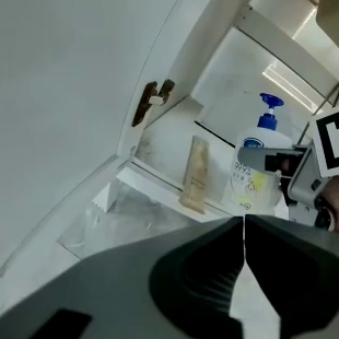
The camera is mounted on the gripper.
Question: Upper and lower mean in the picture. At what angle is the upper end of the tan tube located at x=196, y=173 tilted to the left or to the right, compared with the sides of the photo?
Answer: 8° to the right.

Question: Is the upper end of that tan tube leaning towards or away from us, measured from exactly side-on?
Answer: Away from us.

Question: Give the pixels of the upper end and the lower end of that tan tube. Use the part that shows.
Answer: x=202, y=137 and x=192, y=212

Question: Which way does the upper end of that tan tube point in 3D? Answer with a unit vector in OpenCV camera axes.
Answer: (0.22, -0.65, 0.73)

